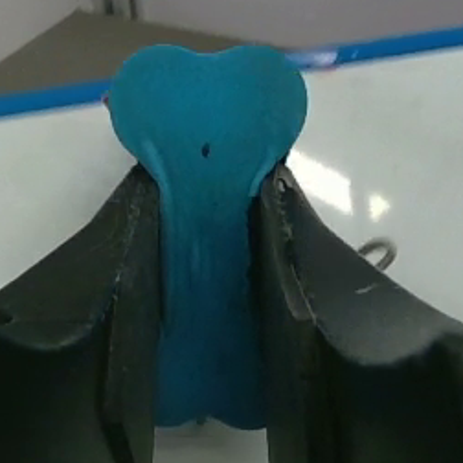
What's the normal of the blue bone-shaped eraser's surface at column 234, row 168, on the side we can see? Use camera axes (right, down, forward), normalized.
(0.03, -0.02, -1.00)
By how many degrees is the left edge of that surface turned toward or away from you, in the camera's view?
Toward me by 2 degrees.
